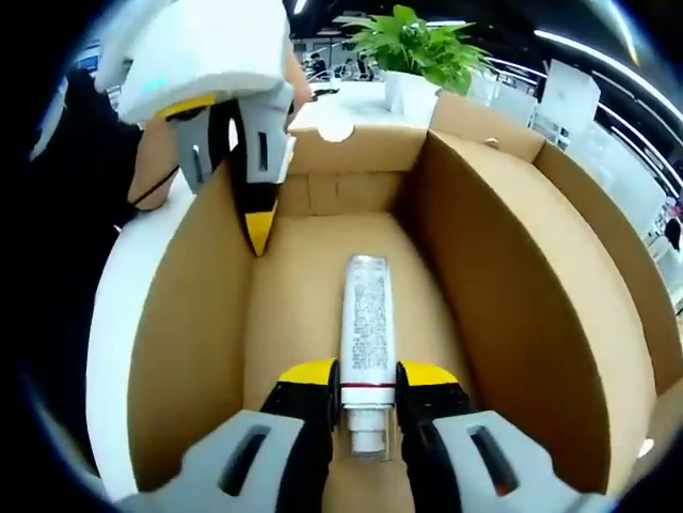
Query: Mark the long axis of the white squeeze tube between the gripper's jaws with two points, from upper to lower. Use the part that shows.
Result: column 366, row 255 and column 368, row 459
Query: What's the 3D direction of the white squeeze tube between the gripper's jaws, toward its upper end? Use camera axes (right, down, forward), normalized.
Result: [0.06, -0.77, 0.64]
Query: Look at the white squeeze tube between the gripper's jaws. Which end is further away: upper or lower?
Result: Upper.
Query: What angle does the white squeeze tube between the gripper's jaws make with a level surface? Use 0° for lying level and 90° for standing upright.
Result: 1 deg.
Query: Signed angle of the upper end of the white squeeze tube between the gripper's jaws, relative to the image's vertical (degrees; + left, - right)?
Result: 0
